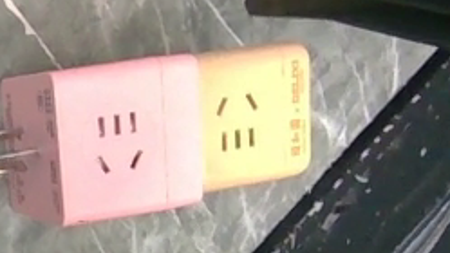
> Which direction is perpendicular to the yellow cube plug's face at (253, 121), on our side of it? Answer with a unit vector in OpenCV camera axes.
x=0.60, y=0.01, z=-0.80
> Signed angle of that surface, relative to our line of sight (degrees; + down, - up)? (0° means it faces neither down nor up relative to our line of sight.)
1
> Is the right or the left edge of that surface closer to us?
left
